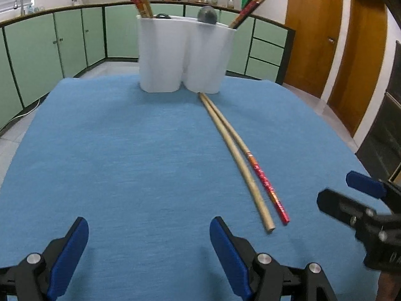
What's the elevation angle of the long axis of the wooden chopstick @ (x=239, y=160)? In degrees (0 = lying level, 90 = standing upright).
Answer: 0°
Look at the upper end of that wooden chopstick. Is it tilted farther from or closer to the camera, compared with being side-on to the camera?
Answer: farther from the camera
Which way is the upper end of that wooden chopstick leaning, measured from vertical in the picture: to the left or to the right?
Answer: to the left
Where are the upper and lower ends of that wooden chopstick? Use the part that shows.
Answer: (x=198, y=93) and (x=271, y=232)
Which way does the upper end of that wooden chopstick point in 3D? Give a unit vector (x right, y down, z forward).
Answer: x=-0.27, y=-0.67, z=0.70
